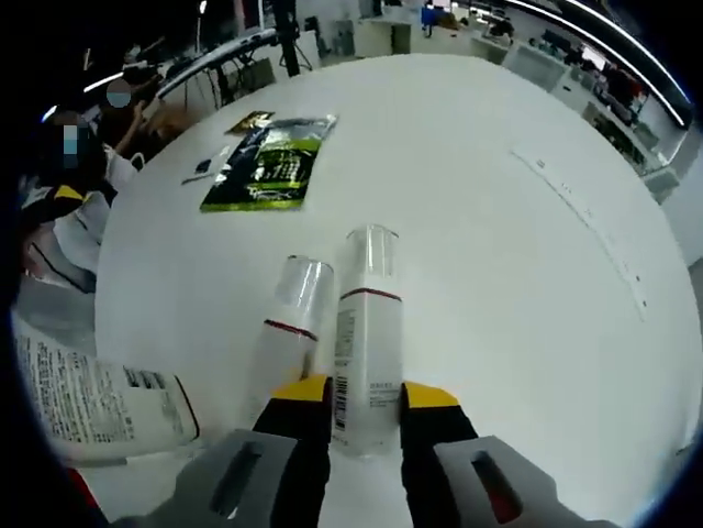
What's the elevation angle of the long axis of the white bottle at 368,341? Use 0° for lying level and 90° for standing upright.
2 degrees
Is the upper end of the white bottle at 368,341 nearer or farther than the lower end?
farther
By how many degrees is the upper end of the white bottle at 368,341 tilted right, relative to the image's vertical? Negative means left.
1
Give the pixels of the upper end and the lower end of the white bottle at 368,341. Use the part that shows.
370,225 and 365,455
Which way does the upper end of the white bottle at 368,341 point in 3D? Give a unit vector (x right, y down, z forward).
[0.05, -0.88, 0.47]
